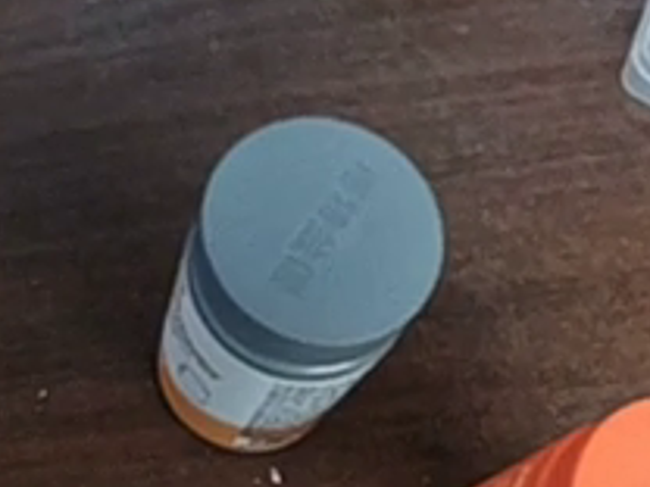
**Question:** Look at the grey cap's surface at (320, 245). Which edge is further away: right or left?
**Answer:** Right.

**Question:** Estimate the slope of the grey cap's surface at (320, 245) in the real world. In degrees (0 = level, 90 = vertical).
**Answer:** 1°.

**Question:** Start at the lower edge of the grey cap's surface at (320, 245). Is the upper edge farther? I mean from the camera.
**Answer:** Yes.

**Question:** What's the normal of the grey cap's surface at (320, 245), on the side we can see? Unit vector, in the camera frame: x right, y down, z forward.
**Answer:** (0.22, -0.38, -0.90)

